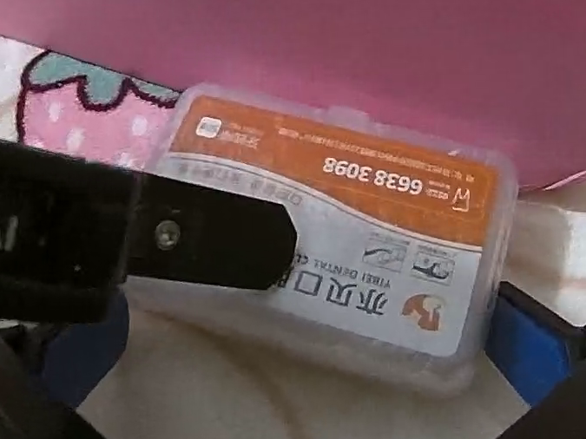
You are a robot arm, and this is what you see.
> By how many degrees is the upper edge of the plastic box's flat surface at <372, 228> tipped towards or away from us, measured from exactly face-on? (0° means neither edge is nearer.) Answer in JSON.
{"direction": "away", "degrees": 22}
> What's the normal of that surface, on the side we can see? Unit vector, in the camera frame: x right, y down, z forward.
x=-0.06, y=-0.38, z=-0.92
